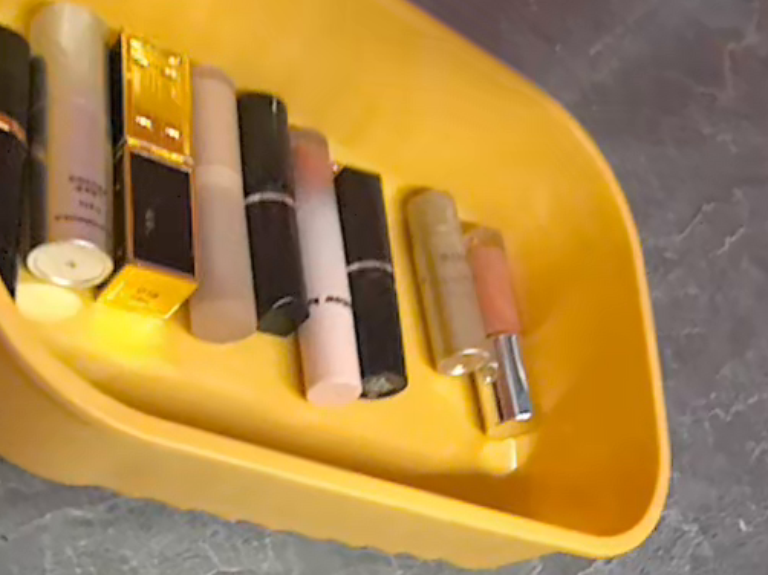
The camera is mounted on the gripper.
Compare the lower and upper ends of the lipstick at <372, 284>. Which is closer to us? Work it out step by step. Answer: Ends: upper <355, 167>; lower <387, 397>
Axis, lower to upper (right, down, forward): (-0.13, -0.88, 0.46)
Result: Lower
